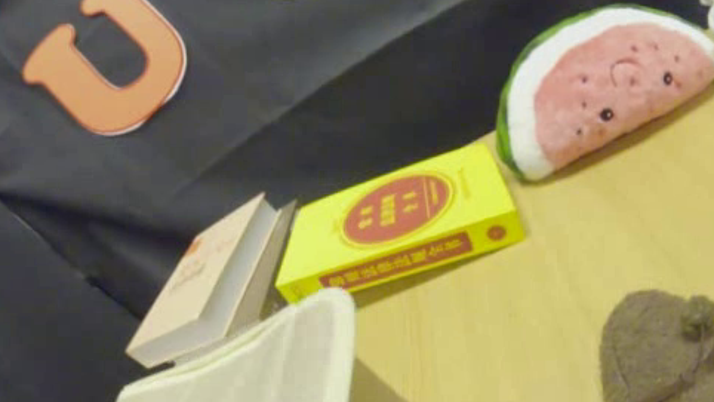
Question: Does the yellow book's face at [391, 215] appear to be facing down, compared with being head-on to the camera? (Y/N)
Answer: N

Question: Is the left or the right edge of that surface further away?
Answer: left

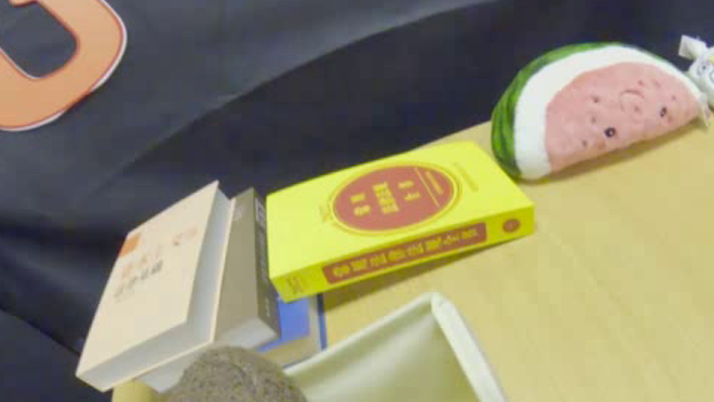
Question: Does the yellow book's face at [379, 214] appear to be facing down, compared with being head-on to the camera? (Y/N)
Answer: N

